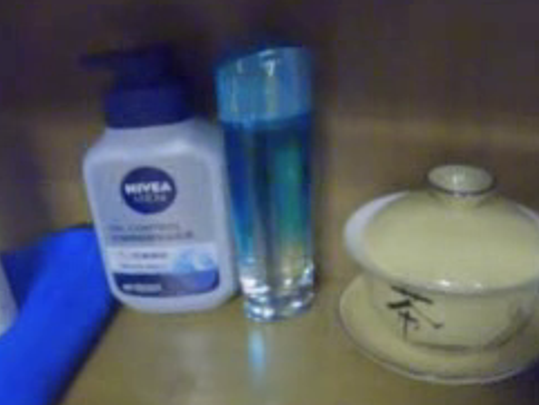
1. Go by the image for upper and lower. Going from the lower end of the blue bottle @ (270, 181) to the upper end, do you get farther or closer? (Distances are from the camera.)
Closer
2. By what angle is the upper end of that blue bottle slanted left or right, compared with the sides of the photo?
Left by 4 degrees
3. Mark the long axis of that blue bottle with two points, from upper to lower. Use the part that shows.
(262, 45) and (282, 318)
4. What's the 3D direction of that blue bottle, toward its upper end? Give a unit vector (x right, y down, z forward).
x=-0.07, y=-0.86, z=-0.51
